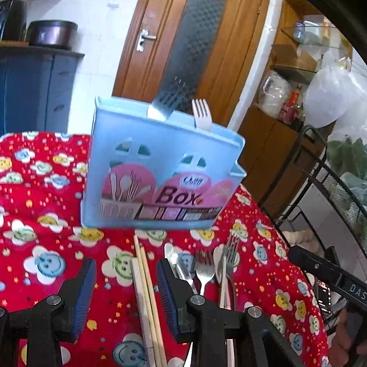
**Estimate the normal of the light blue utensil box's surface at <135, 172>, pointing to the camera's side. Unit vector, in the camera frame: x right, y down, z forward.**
x=0.29, y=0.56, z=-0.78

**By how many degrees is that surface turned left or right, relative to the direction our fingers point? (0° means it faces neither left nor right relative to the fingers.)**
4 degrees right

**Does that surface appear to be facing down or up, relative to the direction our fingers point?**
down

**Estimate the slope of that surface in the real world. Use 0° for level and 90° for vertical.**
90 degrees

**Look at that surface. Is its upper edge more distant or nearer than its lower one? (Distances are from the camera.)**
nearer

